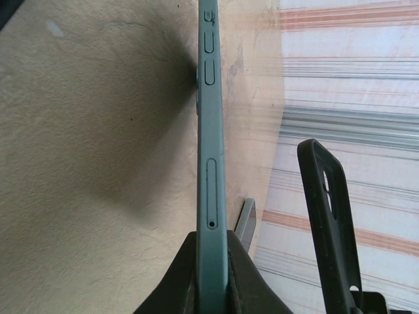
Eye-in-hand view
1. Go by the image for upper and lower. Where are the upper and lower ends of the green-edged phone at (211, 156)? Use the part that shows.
(208, 0) and (214, 313)
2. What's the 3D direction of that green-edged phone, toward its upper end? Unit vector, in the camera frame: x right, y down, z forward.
[-0.01, -0.94, 0.35]
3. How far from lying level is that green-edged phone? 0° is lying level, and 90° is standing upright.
16°.
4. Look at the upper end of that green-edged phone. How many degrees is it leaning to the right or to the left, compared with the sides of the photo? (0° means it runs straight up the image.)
Left by 1°.
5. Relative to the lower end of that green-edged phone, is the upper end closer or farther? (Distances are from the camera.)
Farther.
